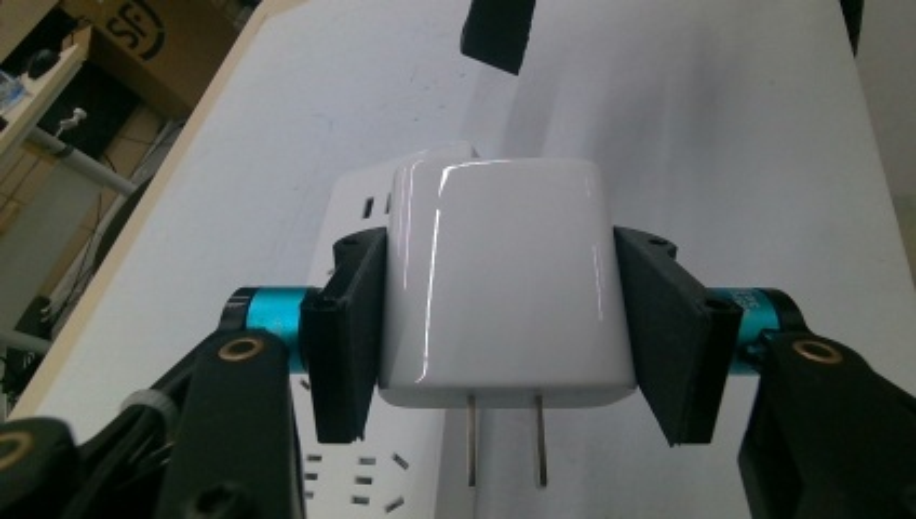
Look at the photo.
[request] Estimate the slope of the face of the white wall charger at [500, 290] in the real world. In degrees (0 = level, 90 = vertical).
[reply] 27°.
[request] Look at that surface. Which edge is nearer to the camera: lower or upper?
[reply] Lower.
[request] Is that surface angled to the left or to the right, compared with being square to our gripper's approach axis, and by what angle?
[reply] 0°.
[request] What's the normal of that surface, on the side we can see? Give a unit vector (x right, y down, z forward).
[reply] x=0.00, y=-0.45, z=-0.89
